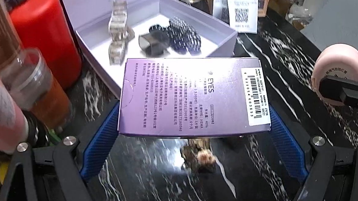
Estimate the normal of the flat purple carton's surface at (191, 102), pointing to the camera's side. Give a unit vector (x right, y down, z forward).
(-0.05, -0.26, -0.96)
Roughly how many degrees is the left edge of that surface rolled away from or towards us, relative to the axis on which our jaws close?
0°
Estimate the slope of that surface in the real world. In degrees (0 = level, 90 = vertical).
17°
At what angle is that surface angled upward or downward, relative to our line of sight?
15° up
